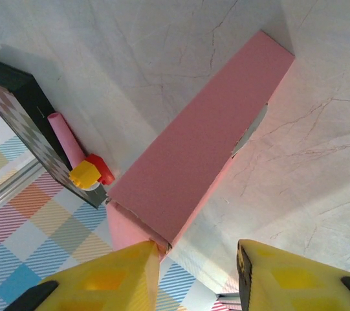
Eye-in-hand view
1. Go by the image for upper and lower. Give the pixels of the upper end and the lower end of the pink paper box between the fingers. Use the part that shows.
x=275, y=41 and x=118, y=249
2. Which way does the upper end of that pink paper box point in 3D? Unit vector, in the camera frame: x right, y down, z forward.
(0.56, -0.71, 0.43)
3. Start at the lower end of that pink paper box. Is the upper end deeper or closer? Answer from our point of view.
deeper
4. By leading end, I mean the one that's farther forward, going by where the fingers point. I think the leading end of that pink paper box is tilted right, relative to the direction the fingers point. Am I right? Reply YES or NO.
YES
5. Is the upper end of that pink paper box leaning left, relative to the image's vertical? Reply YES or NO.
NO
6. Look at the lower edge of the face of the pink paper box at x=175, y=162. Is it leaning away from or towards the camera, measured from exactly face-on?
towards
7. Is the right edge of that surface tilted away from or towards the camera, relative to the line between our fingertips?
away
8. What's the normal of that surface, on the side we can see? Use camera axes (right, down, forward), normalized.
(0.08, -0.46, -0.88)
